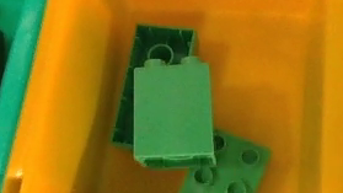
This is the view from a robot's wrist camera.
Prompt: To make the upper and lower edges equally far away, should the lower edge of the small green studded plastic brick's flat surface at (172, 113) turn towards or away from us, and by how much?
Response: turn it 15° away from us

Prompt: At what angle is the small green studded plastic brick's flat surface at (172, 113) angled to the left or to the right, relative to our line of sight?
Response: 8° left

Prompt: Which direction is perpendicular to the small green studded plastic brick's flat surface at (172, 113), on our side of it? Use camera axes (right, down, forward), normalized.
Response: (-0.13, -0.28, -0.95)

